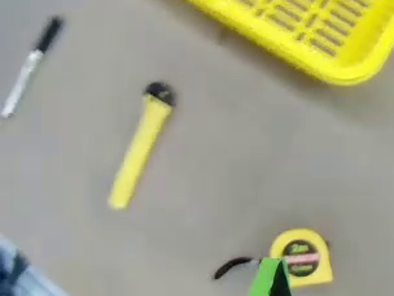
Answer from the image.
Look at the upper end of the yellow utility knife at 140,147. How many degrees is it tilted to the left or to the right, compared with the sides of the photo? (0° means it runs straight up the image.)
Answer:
22 degrees right
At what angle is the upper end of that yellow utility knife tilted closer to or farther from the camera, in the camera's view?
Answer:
7 degrees closer
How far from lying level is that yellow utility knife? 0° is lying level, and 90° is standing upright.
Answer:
3 degrees
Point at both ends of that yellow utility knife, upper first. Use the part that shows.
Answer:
168,85 and 116,210
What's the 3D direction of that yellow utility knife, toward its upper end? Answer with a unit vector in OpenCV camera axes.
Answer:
[0.41, -0.91, -0.08]
